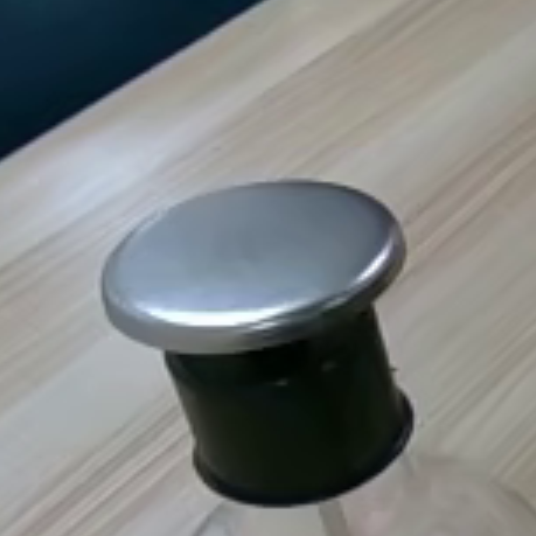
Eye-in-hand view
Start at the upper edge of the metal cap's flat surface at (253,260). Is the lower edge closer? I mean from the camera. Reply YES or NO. YES
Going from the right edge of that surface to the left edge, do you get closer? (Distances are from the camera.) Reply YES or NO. NO
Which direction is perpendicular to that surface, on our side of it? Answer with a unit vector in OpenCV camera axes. x=-0.22, y=-0.84, z=-0.50
